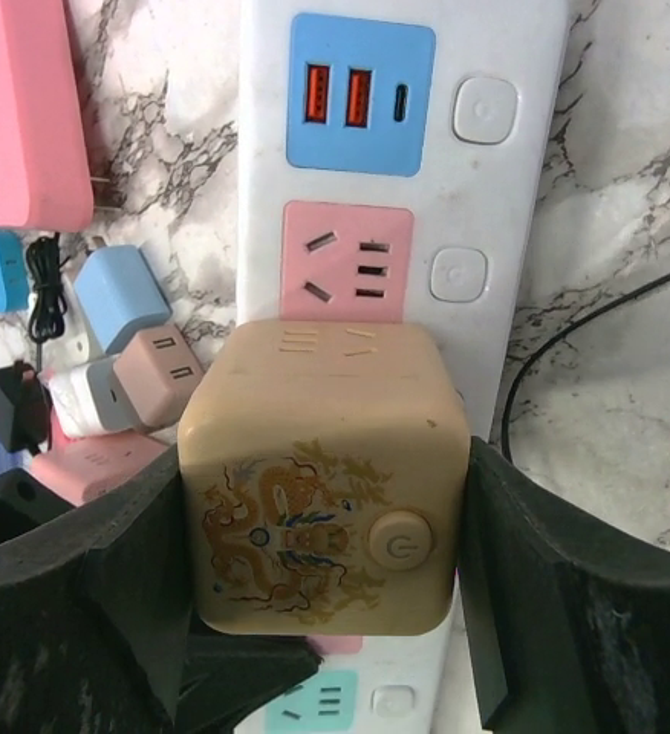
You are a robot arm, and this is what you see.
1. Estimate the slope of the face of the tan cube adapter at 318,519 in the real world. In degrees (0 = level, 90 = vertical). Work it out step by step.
Normal (right, down, forward): x=-0.02, y=0.34, z=-0.94
Up: x=-0.65, y=0.23, z=-0.72
Result: 40°
